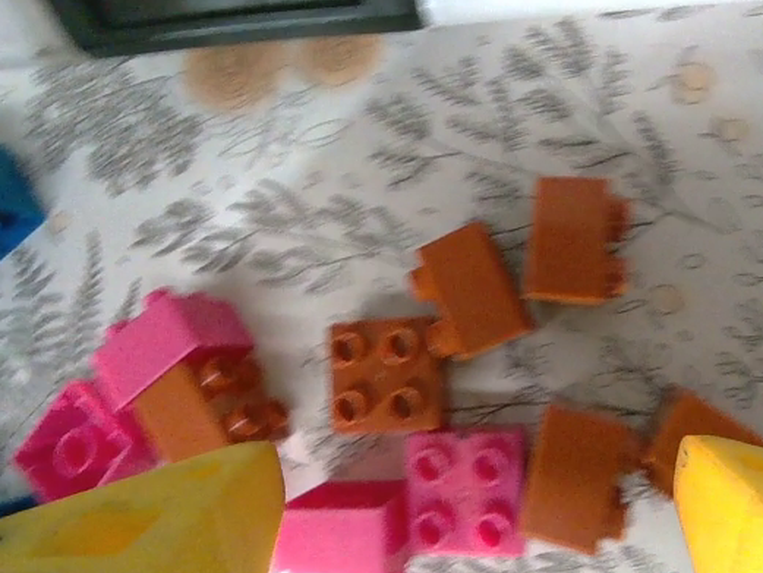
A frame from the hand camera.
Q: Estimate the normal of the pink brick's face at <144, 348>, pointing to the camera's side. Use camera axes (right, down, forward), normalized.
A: (-0.35, -0.10, -0.93)
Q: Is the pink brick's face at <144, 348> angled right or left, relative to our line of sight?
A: left
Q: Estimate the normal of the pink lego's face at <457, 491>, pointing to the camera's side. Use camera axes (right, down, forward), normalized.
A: (-0.37, -0.18, -0.91)
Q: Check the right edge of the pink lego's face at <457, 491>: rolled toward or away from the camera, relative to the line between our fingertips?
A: toward the camera
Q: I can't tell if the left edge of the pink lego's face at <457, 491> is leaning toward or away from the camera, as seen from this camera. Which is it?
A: away from the camera
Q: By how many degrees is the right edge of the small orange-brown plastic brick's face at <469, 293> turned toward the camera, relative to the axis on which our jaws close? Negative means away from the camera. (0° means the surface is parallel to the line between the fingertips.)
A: 12
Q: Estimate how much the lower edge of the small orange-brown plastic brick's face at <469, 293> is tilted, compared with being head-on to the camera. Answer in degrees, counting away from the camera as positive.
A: -5
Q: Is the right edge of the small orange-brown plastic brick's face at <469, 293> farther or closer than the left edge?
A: closer
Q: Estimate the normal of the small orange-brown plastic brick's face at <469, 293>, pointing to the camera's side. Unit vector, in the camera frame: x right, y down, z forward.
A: (-0.36, -0.10, -0.93)
